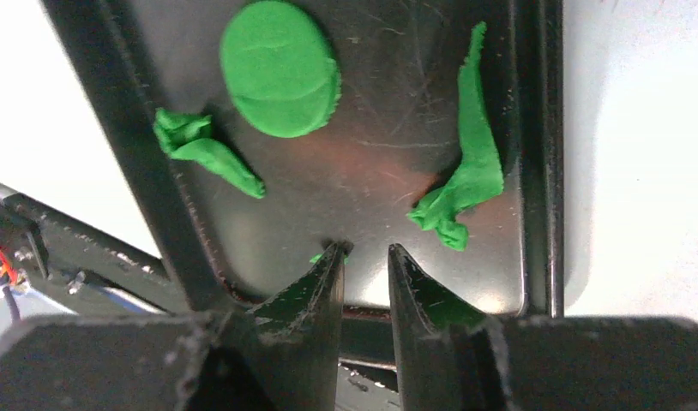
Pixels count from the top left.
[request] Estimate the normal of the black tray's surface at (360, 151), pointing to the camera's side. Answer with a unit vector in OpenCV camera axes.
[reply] x=-0.42, y=0.42, z=-0.80
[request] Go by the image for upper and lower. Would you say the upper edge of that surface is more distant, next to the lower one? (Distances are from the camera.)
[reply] No
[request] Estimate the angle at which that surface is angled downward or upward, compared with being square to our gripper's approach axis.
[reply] Upward by 24°
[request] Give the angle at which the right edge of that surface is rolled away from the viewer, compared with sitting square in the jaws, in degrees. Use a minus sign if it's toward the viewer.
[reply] -22
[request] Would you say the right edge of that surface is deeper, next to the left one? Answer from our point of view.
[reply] No
